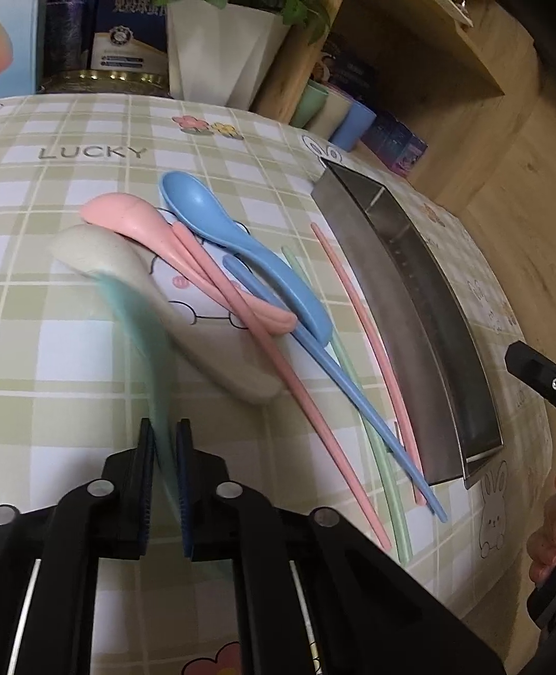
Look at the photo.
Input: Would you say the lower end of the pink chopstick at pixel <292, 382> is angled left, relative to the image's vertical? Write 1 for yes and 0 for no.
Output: 0
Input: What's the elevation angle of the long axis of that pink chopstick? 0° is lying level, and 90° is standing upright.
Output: 4°.
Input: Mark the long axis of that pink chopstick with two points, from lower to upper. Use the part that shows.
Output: <388, 550> and <174, 223>
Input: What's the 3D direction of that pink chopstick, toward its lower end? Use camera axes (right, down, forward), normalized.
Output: (0.58, 0.81, -0.06)
